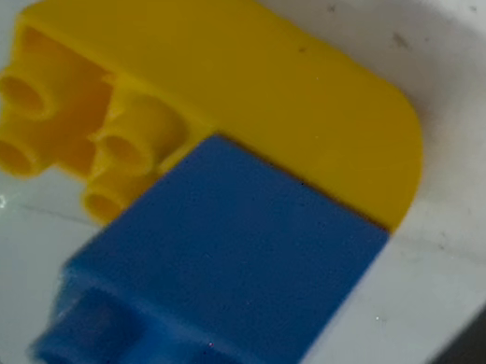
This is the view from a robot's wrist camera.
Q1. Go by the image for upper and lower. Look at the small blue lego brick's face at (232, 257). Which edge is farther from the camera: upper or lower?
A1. The upper edge

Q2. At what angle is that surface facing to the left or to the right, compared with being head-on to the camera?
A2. 1° to the right

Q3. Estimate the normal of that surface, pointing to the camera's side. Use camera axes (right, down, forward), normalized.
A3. (0.02, -0.42, -0.91)

